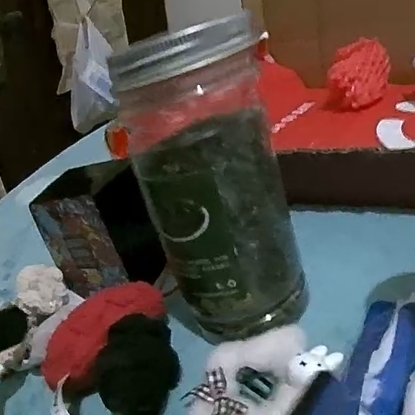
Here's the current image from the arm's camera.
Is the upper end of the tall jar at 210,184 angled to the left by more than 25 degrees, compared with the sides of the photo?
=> no
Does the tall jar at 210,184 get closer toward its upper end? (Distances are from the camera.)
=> yes
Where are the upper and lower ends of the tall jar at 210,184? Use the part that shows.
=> 178,28 and 262,335
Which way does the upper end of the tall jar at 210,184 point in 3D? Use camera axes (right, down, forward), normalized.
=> [-0.30, -0.87, -0.40]
